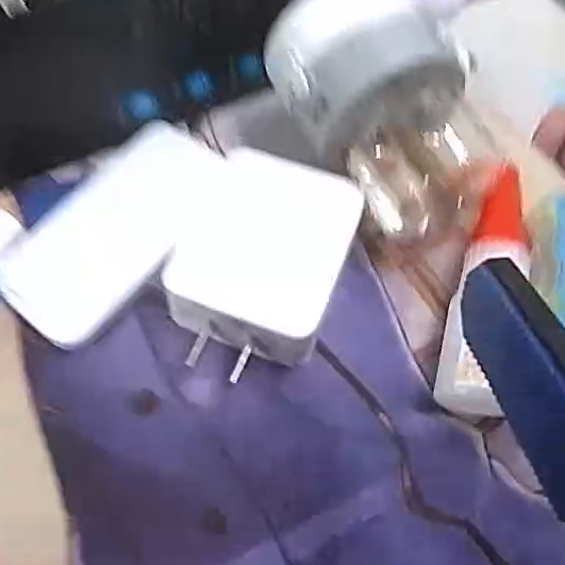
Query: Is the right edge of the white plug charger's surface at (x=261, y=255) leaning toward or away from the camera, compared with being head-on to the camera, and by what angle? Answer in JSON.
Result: {"direction": "away", "degrees": 1}
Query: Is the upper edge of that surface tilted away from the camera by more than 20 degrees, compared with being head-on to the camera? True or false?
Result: True.
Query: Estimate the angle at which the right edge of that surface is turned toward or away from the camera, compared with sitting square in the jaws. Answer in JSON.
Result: {"direction": "toward", "degrees": 3}
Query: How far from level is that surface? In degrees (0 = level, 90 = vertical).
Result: 1 degree.
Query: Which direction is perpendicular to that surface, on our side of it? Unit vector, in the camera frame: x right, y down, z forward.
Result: x=0.04, y=-0.46, z=-0.89
